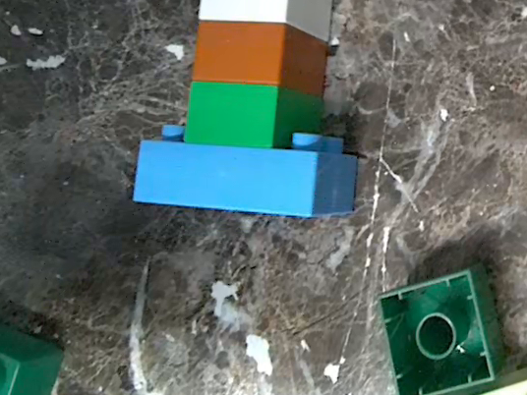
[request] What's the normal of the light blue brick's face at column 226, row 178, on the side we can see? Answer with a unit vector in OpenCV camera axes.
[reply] x=-0.51, y=0.00, z=-0.86
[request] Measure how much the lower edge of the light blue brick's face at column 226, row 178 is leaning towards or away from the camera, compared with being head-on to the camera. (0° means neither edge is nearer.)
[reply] 2 degrees towards.
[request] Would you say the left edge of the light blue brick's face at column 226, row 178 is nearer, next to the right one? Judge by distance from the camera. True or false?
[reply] False.
